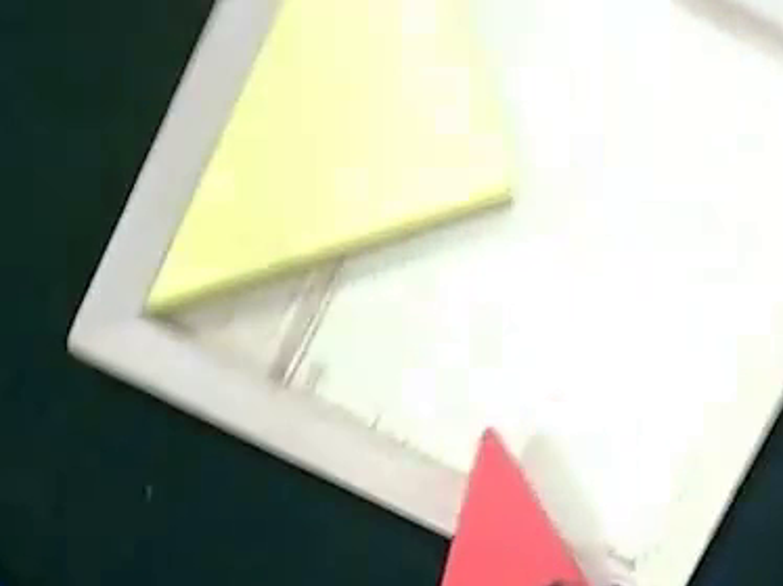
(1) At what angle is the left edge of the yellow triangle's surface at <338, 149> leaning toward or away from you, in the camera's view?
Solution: away by 13 degrees
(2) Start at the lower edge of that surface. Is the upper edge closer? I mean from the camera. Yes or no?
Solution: no
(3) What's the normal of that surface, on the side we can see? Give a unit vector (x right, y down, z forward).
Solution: x=-0.19, y=-0.11, z=-0.98
